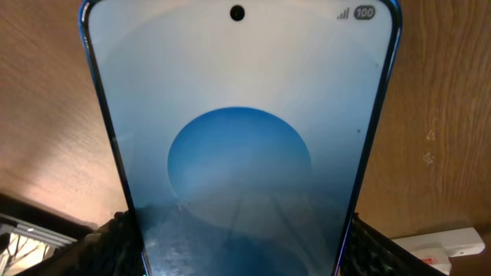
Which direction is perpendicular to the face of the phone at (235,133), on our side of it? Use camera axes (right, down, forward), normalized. (-0.02, 0.44, -0.90)
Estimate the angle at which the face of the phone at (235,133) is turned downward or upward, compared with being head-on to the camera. 25 degrees downward
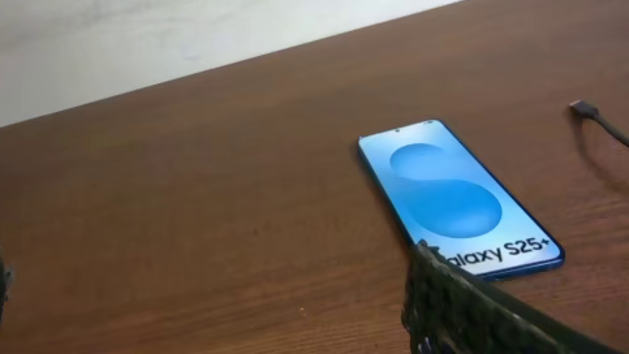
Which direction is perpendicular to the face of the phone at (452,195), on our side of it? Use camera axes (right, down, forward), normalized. (-0.17, -0.73, -0.66)
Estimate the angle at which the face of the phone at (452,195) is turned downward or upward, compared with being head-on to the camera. 45 degrees upward
